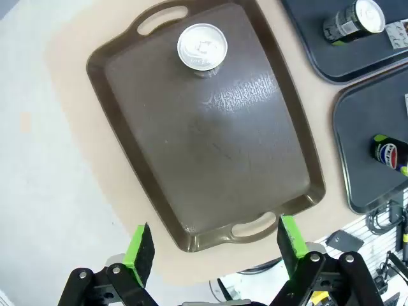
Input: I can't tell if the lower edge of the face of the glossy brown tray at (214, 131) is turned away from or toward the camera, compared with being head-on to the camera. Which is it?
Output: away
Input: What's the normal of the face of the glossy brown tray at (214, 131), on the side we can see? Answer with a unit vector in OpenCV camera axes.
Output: x=-0.03, y=0.27, z=-0.96
